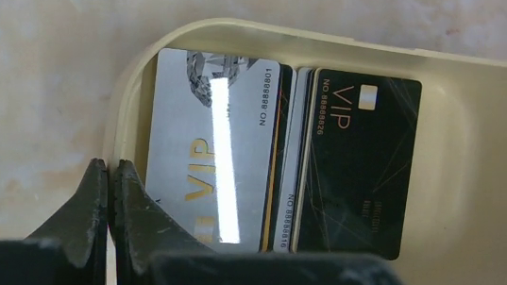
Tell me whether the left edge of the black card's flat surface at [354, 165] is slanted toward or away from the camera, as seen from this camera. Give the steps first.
Normal (right, down, forward): [0.45, 0.12, -0.88]
Result: Toward the camera

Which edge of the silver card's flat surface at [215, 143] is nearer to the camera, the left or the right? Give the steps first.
Normal (right, down, forward): [0.45, 0.14, -0.88]
Result: The left edge

